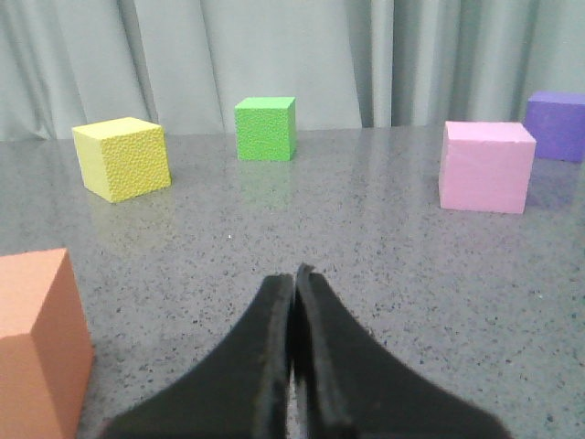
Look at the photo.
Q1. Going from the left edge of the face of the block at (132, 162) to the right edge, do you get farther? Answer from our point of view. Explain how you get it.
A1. Normal (right, down, forward): (0.69, 0.28, -0.67)
Result: Yes.

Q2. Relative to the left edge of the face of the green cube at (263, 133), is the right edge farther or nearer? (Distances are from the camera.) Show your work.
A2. Normal (right, down, forward): (-0.13, 0.43, -0.89)
Result: Nearer.

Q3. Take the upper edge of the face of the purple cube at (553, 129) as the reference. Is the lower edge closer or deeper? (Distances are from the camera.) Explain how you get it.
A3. Normal (right, down, forward): (-0.57, 0.38, -0.73)
Result: Deeper.

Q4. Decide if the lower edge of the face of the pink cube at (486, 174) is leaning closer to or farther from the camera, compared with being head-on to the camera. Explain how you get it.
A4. Normal (right, down, forward): (-0.28, 0.41, -0.87)
Result: Farther.

